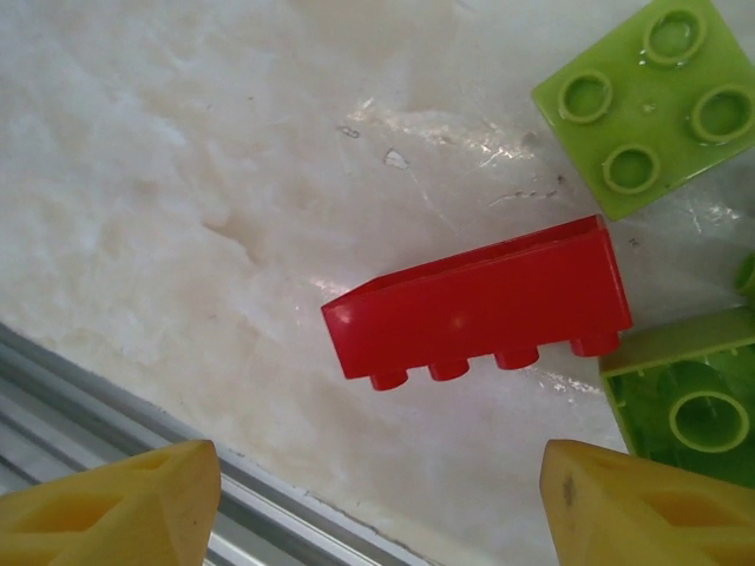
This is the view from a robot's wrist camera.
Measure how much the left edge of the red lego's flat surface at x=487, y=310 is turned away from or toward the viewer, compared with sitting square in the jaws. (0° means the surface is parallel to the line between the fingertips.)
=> 23° away
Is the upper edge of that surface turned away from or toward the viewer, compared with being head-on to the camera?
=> toward
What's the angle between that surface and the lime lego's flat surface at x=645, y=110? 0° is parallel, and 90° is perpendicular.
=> 3°
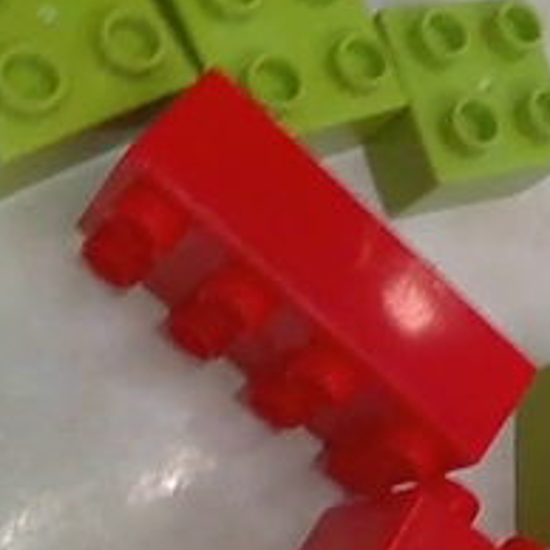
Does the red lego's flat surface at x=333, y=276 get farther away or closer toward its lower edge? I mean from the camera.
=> closer
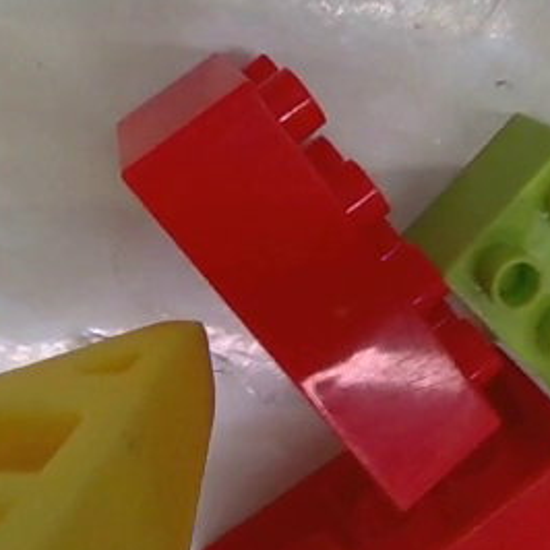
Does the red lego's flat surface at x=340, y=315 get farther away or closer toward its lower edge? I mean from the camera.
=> farther away
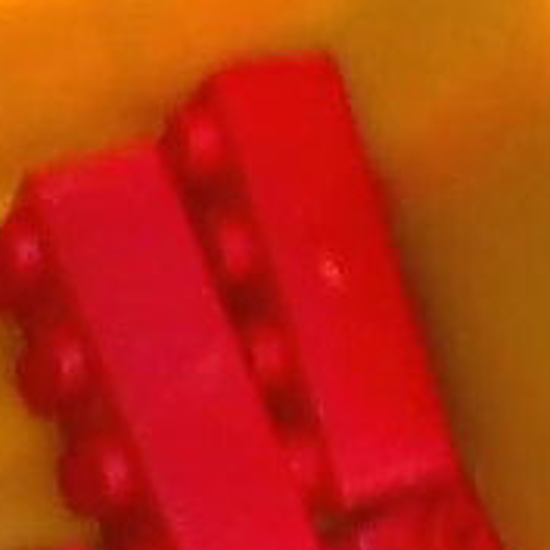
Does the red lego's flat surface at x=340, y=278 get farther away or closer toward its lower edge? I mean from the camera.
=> closer
